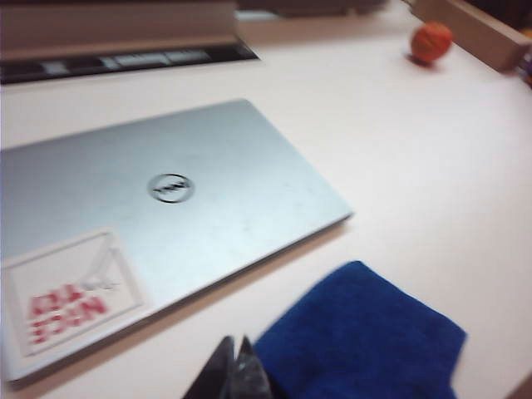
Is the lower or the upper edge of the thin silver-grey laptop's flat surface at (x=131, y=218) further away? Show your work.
Normal (right, down, forward): x=0.20, y=-0.66, z=-0.72
Result: upper
